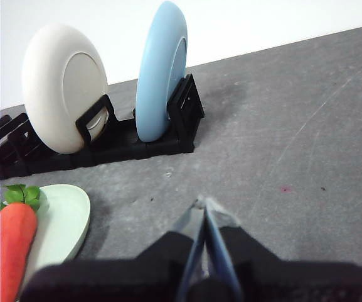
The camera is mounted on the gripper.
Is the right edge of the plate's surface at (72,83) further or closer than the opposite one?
further

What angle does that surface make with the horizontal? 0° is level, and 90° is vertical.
74 deg

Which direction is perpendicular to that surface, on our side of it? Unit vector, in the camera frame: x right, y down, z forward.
(0.97, 0.09, -0.22)

